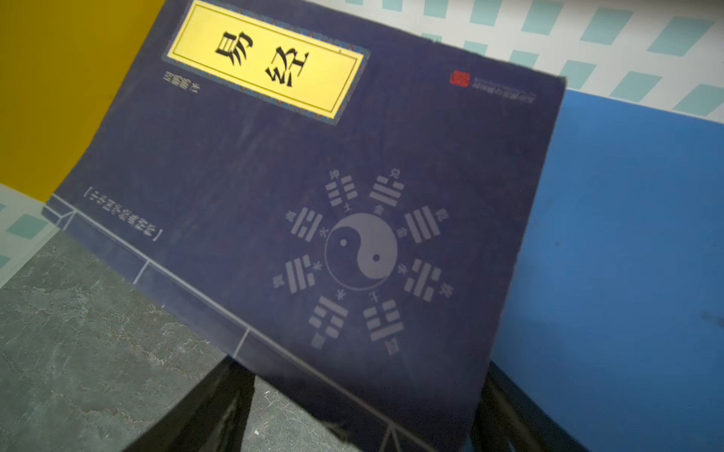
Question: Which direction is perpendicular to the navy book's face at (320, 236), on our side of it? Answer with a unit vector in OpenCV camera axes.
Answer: x=-0.14, y=-0.29, z=-0.95

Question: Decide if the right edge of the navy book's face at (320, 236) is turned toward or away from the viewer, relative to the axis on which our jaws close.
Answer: toward

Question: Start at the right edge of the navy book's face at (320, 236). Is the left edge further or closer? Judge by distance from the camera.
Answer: further

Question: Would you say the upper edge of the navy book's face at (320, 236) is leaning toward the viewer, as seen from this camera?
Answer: no

